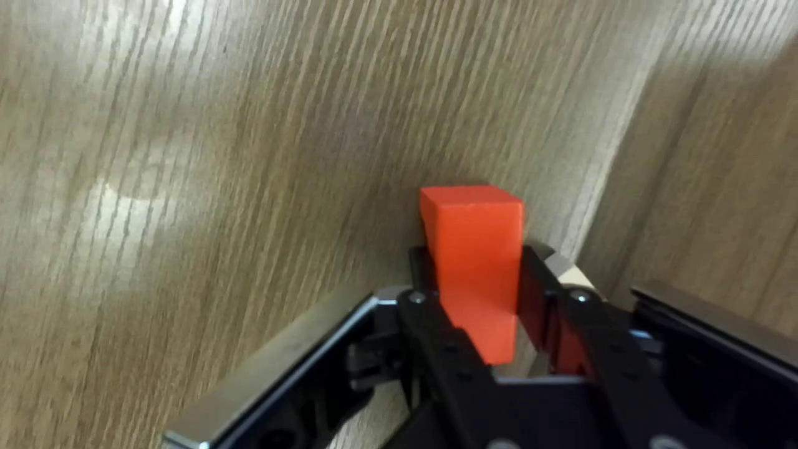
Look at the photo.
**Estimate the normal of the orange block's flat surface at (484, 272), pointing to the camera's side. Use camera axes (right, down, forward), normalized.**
[0.12, 0.23, -0.96]

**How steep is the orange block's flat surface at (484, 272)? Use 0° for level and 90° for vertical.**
3 degrees

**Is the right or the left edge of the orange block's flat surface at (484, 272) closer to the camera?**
left

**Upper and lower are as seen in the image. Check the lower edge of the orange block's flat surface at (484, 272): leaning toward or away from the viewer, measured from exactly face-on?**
away

